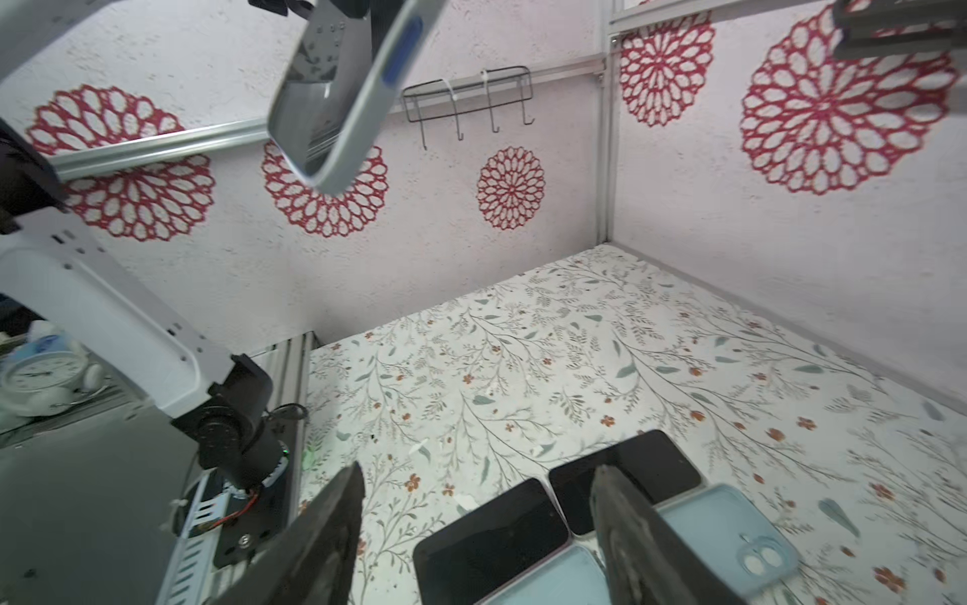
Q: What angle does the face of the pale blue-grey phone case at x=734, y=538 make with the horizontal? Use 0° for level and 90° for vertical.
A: 1°.
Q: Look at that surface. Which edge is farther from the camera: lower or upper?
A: Upper.
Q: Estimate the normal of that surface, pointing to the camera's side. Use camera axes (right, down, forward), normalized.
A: (-0.16, -0.84, -0.51)
